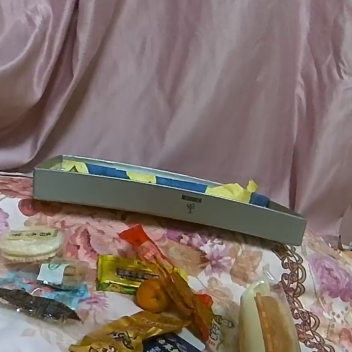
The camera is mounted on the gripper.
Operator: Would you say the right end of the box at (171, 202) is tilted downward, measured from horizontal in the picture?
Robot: yes
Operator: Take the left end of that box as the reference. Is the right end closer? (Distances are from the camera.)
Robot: no
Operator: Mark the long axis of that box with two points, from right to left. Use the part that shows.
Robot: (304, 233) and (33, 184)
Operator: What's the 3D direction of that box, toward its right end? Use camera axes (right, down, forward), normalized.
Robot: [0.97, 0.15, 0.20]
